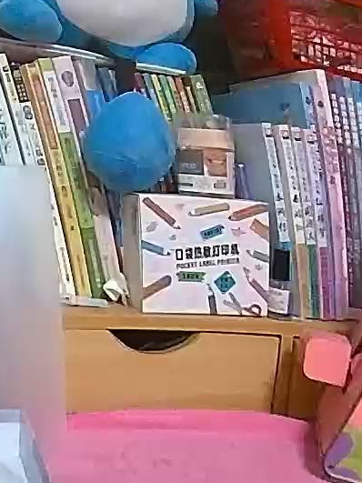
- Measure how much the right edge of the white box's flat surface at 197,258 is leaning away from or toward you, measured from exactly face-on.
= Away from me by 21 degrees.
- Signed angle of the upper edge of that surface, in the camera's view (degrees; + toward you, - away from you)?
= 5
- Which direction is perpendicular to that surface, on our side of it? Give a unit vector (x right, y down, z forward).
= [0.34, 0.05, -0.94]
